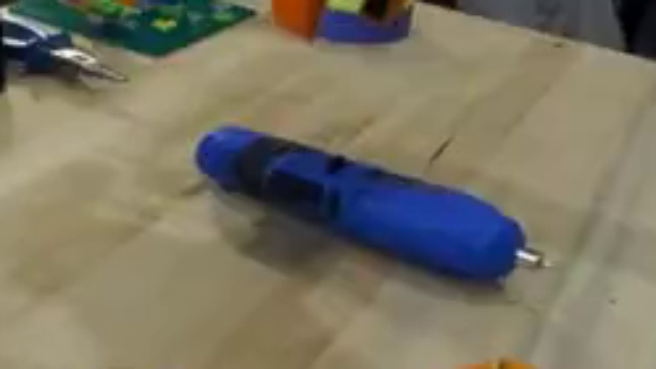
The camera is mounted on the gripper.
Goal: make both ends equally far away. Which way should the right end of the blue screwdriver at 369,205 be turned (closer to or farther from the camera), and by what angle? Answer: turn it 22 degrees farther from the camera
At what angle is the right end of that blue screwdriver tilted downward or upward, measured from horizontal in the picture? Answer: 19 degrees down
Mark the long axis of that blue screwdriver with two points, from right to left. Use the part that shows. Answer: 543,266 and 198,145
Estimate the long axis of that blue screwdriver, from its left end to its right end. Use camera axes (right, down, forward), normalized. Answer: x=0.86, y=0.30, z=-0.41
